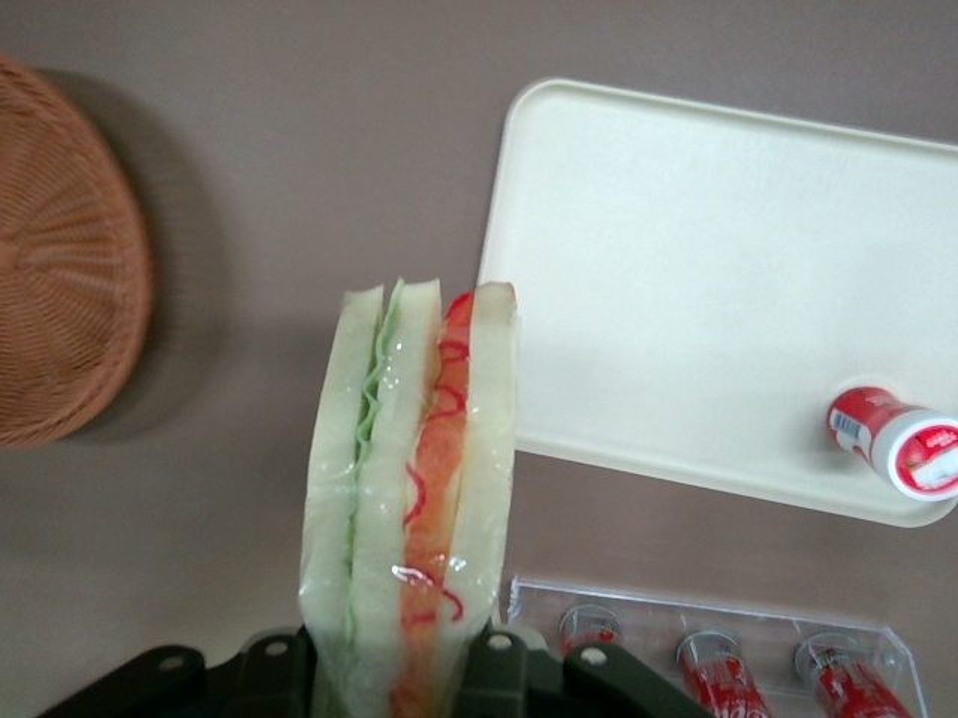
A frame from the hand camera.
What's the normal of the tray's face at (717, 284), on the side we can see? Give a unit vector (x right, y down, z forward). [-0.11, 0.21, -0.97]
